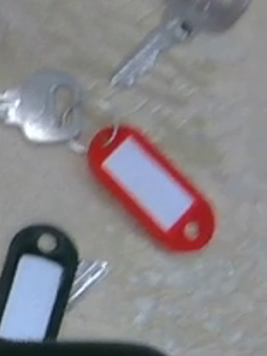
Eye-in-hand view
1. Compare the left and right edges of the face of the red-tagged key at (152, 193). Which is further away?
The right edge.
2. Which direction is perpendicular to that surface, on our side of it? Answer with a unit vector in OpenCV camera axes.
(0.46, -0.09, -0.89)
